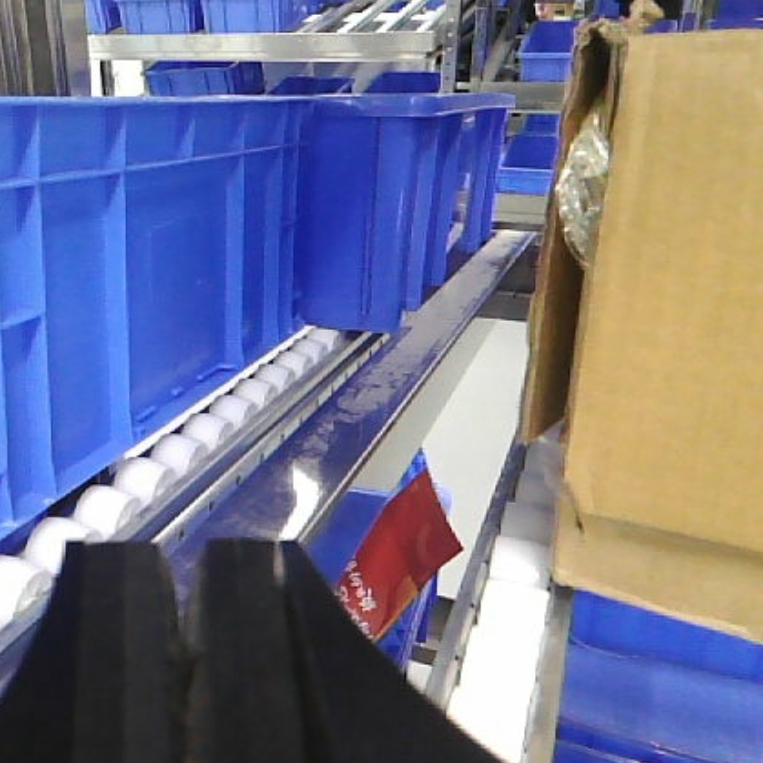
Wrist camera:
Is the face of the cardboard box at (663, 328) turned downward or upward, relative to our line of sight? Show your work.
Normal (right, down, forward): x=-0.31, y=0.22, z=-0.92
Result: Downward.
